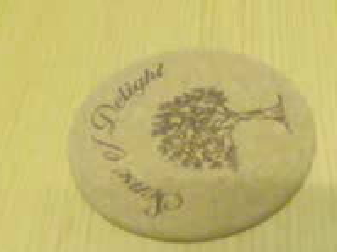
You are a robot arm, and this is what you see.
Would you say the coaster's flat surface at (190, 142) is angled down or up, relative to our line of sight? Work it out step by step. Normal (right, down, forward): (-0.09, -0.63, -0.77)
Result: Up.
